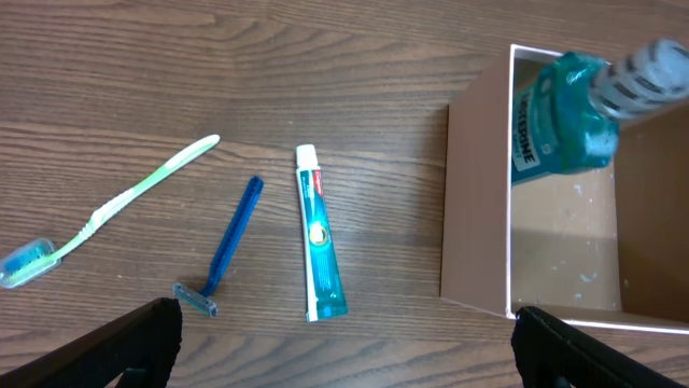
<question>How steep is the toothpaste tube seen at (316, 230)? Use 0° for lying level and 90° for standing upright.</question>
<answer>6 degrees.</answer>
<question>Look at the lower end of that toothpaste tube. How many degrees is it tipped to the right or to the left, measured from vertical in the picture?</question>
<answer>To the right by 8 degrees.</answer>
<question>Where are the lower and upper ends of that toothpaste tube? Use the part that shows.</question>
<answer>(328, 319) and (305, 145)</answer>
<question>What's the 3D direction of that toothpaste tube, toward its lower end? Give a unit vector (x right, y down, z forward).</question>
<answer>[0.13, 0.99, -0.05]</answer>
